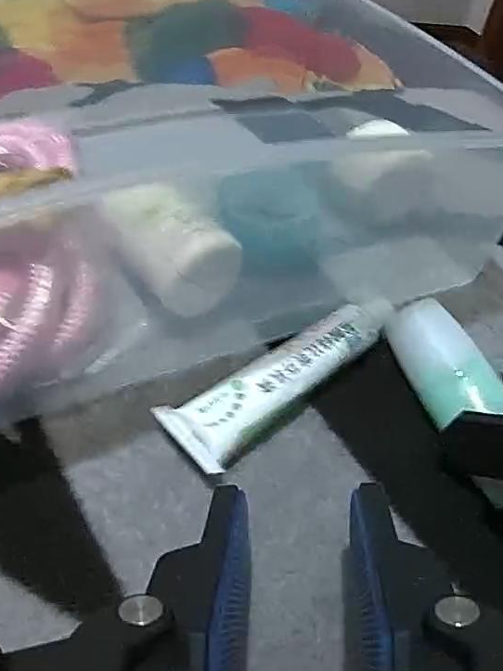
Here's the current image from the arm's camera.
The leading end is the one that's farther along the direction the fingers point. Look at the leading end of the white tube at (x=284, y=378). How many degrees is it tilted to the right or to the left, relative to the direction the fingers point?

48° to the right.

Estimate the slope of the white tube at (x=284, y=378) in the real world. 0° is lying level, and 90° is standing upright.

1°.

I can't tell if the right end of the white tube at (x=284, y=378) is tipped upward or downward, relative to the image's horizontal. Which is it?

Upward.

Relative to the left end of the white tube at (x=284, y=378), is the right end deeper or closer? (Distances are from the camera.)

Deeper.

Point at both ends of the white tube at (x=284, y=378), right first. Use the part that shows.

(x=389, y=302) and (x=180, y=452)

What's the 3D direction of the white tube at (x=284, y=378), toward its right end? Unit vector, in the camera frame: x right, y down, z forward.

[0.74, -0.47, 0.48]

